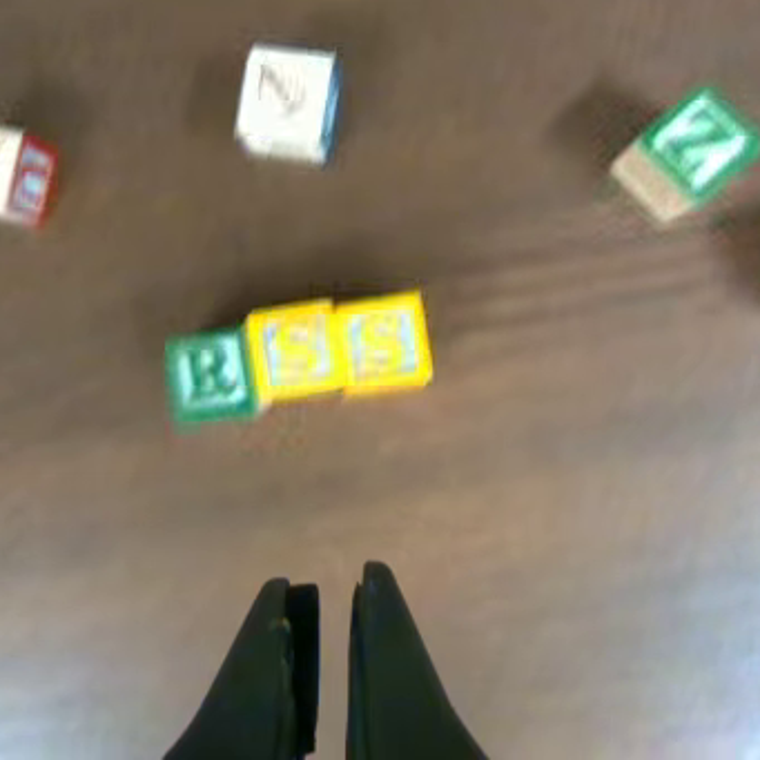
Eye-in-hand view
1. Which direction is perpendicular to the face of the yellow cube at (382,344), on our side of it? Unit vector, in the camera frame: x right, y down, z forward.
[0.00, 0.04, -1.00]
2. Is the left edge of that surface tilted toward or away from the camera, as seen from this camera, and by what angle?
0 degrees.
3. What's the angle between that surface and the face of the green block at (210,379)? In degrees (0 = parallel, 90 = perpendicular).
2 degrees.
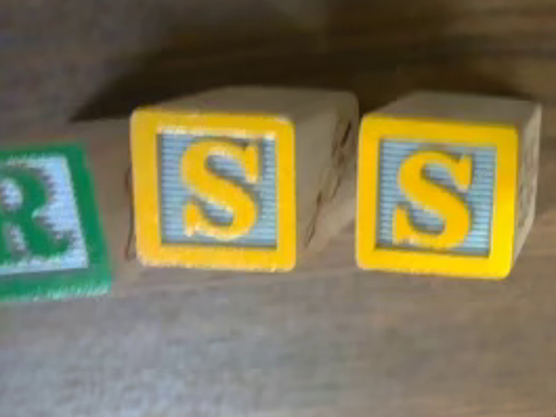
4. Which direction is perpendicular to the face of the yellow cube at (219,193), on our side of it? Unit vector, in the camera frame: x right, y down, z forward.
[-0.44, 0.31, -0.84]
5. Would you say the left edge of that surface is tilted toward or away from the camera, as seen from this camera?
Away.
